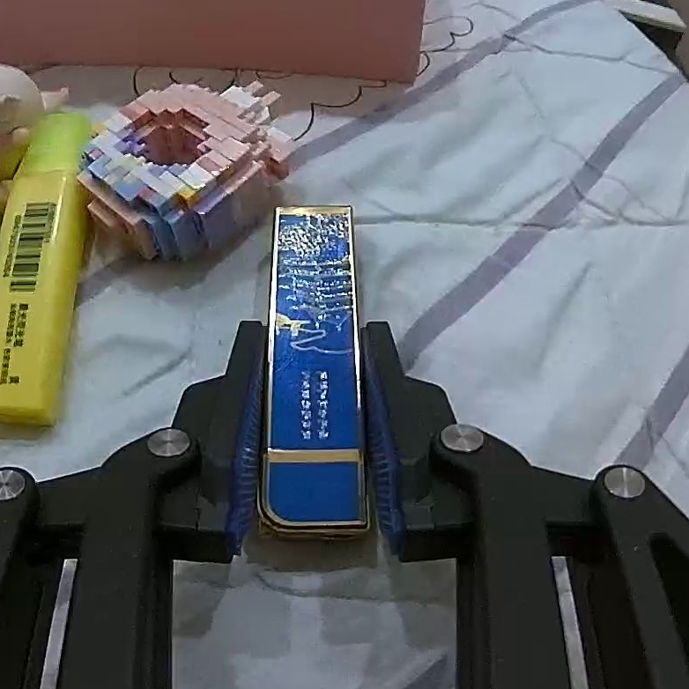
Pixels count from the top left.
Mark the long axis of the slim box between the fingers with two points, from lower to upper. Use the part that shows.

(x=312, y=537) and (x=314, y=206)

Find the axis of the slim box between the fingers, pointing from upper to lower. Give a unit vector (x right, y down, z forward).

[0.03, 0.88, -0.48]

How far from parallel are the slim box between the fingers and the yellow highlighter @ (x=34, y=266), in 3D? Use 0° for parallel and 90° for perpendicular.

11 deg.

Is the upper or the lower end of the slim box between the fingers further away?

Upper.

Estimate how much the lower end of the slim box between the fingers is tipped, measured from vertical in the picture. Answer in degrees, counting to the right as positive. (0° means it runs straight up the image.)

0

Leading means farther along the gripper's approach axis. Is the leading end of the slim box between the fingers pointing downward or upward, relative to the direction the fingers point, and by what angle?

Up by 32 deg.

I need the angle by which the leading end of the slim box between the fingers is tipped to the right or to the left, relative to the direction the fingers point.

Right by 1 deg.

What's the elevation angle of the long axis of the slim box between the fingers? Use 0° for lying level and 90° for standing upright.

1 deg.

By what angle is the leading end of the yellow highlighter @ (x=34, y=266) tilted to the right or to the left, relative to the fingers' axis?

Left by 12 deg.

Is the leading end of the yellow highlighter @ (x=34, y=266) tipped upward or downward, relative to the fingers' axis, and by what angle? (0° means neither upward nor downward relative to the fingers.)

Up by 36 deg.

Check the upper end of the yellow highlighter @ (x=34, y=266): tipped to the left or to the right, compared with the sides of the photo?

Right.

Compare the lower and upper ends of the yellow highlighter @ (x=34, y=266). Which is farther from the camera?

Upper.

